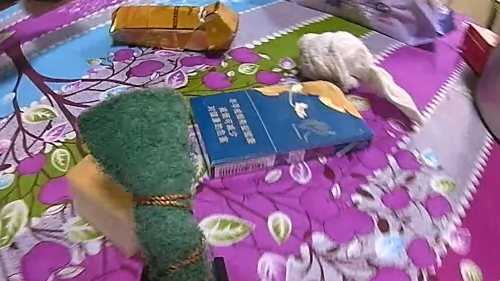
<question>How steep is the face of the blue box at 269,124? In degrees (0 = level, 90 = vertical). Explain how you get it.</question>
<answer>Normal (right, down, forward): [0.08, -0.70, -0.71]
Up: [0.09, -0.71, -0.70]
Result: 1°.</answer>
